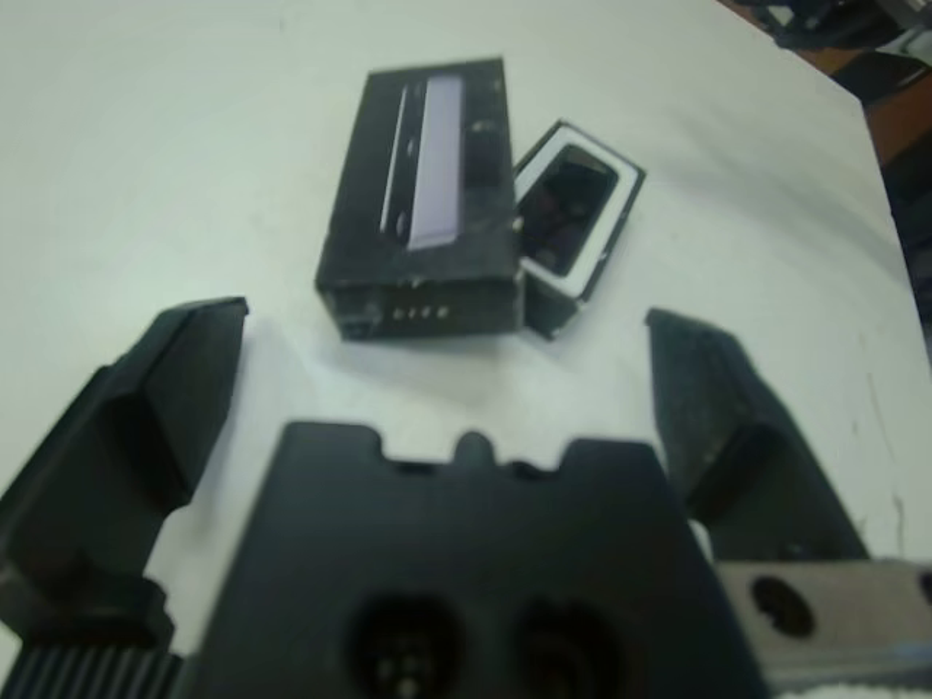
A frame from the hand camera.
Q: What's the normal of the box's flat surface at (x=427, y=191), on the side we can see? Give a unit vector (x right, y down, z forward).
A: x=-0.06, y=-0.54, z=-0.84
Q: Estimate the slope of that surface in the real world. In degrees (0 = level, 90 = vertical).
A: 23°
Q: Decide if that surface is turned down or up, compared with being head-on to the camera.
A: Up
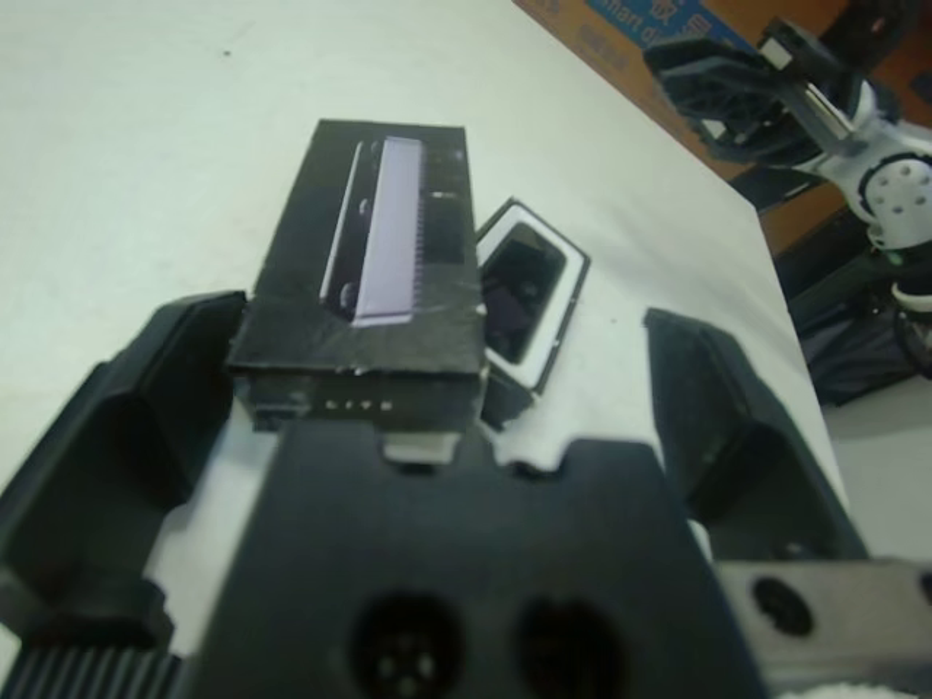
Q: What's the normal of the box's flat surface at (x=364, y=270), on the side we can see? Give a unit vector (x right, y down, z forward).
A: x=0.12, y=-0.63, z=-0.77
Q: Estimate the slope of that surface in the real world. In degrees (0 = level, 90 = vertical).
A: 24°
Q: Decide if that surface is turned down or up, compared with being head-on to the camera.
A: Up
